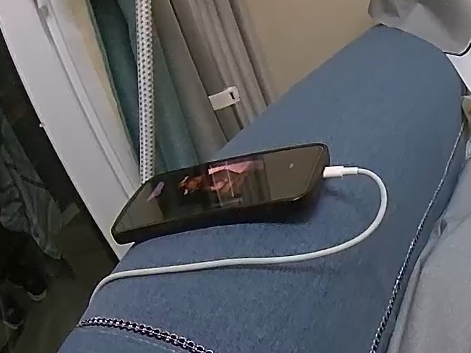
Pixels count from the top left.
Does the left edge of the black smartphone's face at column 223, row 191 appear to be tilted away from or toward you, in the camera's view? Away from me
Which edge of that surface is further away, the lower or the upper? The upper edge
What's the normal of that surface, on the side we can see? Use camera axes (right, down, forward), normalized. x=-0.33, y=-0.83, z=-0.45
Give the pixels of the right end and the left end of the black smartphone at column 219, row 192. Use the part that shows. column 331, row 167 and column 110, row 226
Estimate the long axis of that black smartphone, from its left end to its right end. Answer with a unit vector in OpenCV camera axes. x=0.92, y=-0.20, z=-0.32
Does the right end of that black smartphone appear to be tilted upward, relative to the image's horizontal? Yes
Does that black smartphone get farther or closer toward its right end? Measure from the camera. Closer
